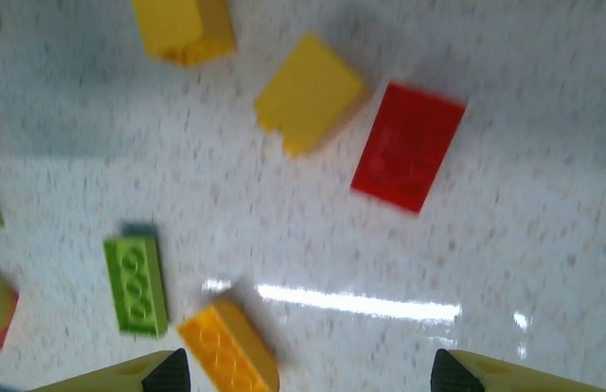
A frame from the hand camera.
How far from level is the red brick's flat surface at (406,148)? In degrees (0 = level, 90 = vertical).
3 degrees
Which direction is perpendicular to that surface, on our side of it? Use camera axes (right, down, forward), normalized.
x=-0.34, y=0.15, z=-0.93
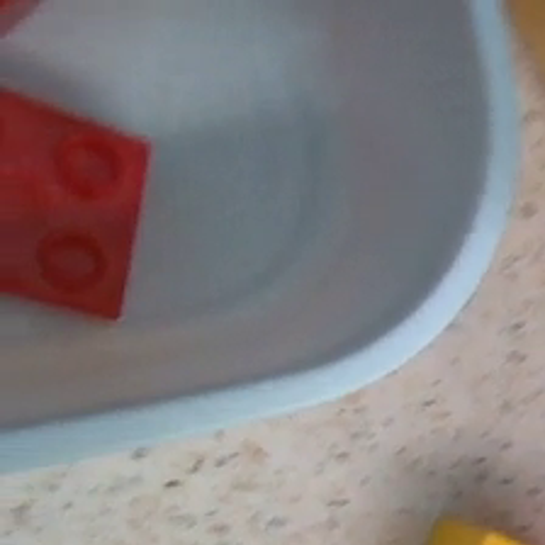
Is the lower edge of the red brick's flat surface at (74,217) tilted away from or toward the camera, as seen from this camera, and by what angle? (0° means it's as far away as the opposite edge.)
4 degrees toward
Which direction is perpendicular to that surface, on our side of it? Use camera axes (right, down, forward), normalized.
x=0.29, y=-0.03, z=-0.96
